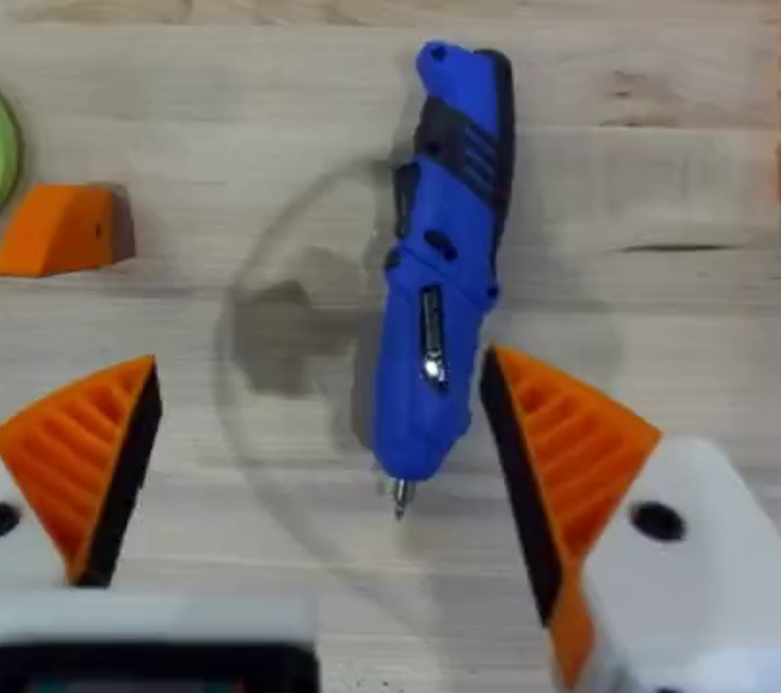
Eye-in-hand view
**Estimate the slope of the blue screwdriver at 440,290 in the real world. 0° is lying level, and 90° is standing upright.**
3°

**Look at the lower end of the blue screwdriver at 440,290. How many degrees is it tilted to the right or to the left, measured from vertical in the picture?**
to the left by 10°

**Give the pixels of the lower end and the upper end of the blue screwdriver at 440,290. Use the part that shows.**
400,519 and 482,46

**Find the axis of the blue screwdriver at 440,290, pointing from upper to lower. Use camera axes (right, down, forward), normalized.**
[-0.16, 0.98, 0.10]

